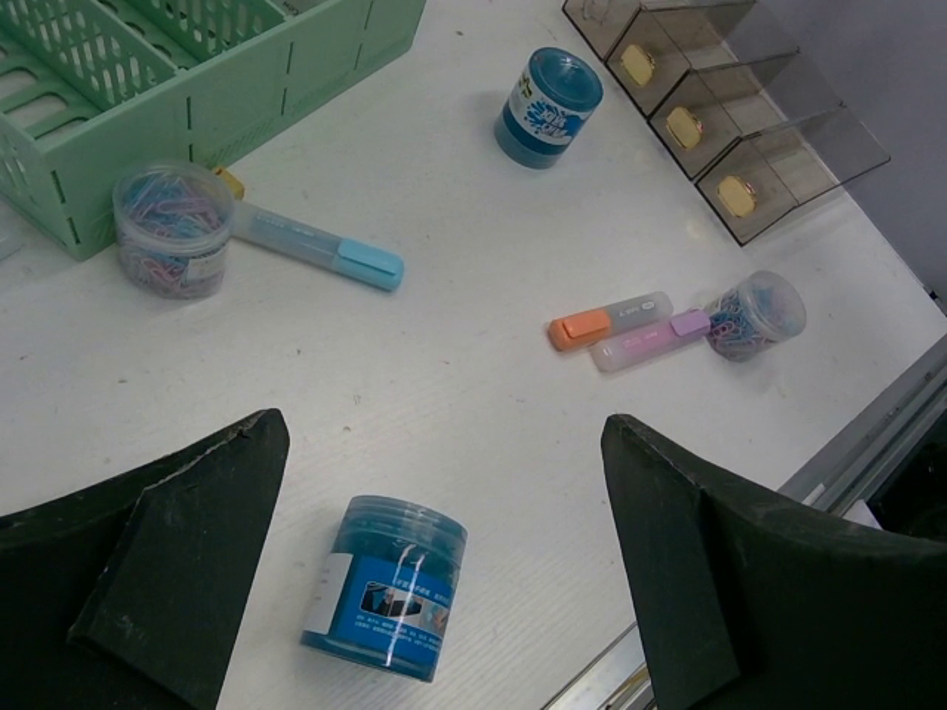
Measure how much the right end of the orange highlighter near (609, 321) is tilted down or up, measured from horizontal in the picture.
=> 18 deg up
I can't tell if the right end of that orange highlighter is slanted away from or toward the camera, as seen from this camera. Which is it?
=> away
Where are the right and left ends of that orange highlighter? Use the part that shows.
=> (670, 301) and (551, 340)
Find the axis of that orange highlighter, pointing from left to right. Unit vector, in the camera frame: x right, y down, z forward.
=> [0.81, -0.26, 0.53]
